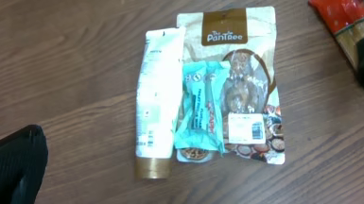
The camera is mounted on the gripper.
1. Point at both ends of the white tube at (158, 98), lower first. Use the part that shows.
(149, 178) and (166, 26)
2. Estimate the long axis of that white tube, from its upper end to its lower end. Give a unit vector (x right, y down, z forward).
x=-0.07, y=0.99, z=-0.15
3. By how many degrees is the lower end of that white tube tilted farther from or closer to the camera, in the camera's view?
9° closer
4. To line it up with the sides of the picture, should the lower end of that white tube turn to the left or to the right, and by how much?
Turn it 6° right
